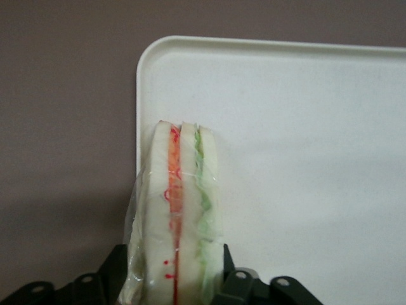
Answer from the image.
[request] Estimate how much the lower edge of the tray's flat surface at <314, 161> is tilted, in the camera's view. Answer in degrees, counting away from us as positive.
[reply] -3
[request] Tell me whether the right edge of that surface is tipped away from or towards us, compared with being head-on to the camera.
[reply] Away from us.
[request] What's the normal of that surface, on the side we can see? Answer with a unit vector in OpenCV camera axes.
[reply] x=0.12, y=-0.08, z=-0.99
